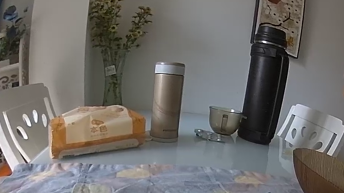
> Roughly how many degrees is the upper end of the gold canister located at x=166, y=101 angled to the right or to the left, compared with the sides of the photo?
right by 4 degrees
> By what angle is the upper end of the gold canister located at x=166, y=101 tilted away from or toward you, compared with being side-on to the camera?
toward by 5 degrees
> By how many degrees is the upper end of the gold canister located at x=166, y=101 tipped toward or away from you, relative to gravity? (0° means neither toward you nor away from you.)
away by 1 degree
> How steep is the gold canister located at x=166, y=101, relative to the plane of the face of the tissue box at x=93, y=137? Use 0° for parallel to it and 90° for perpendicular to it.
12 degrees
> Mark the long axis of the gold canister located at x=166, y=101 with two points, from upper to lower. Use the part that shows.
x=169, y=62 and x=163, y=142
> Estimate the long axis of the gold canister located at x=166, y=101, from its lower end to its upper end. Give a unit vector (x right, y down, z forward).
(0.08, -1.00, -0.06)
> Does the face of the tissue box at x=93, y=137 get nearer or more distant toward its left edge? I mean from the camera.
nearer
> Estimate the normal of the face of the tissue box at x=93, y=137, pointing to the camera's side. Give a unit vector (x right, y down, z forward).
(0.46, -0.13, -0.88)
